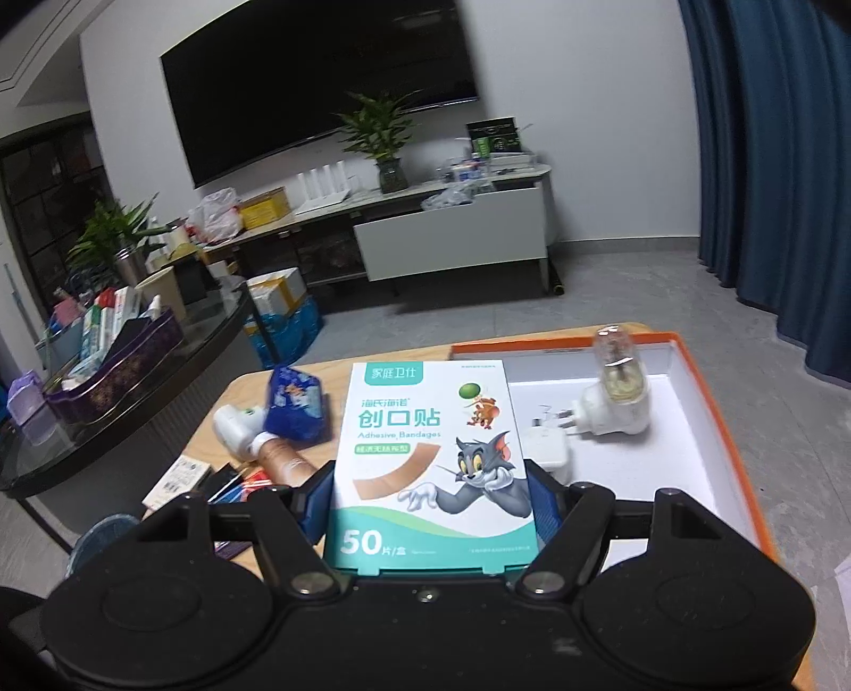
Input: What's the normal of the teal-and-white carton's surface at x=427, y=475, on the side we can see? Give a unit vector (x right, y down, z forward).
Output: x=-0.01, y=-0.78, z=-0.63
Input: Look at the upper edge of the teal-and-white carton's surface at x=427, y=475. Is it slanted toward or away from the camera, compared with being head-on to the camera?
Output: Away.
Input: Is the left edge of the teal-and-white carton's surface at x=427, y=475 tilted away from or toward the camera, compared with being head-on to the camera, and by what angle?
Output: 0°.
